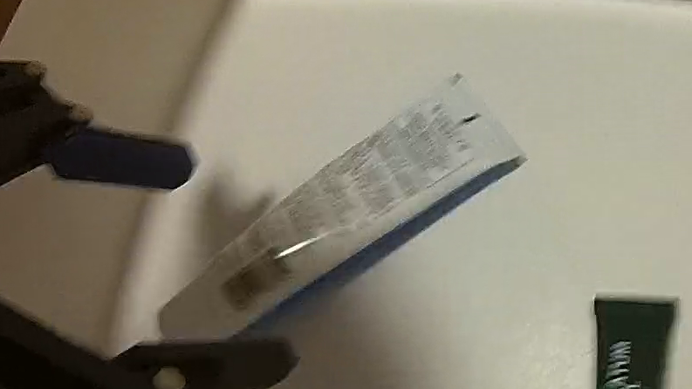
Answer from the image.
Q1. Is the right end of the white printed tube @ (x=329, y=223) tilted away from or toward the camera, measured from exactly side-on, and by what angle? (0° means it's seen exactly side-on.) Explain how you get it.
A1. Ends: right (x=498, y=113); left (x=169, y=344)
Axis, left to right (right, down, forward): x=0.83, y=-0.55, z=-0.01
Result: 4 degrees toward.

